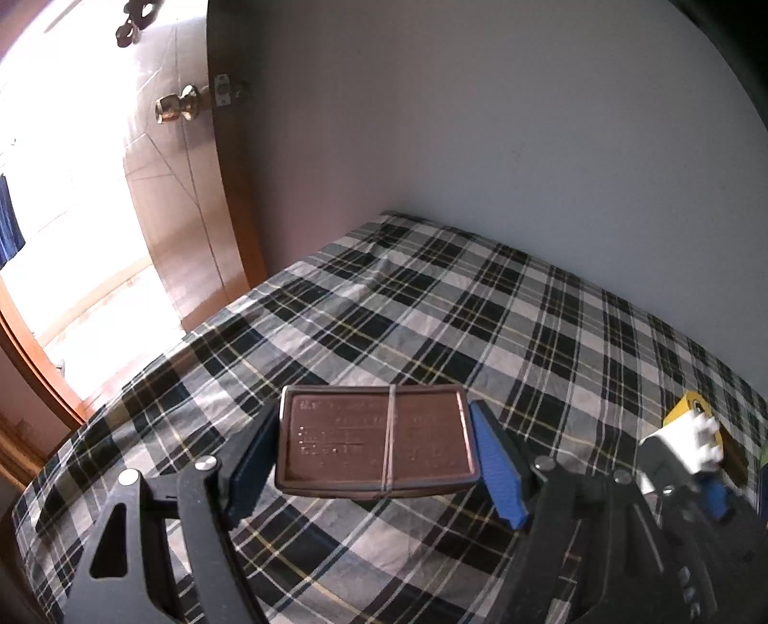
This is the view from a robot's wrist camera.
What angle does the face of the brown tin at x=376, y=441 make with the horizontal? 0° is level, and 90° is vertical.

8°

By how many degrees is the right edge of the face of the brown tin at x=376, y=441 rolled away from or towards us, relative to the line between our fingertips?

1° away from us

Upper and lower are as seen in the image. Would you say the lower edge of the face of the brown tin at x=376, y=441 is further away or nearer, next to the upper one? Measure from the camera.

nearer

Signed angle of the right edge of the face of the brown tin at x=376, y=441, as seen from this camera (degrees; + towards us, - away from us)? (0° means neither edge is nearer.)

-3

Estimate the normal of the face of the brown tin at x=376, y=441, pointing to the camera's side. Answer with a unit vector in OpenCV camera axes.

[0.06, -0.68, -0.73]

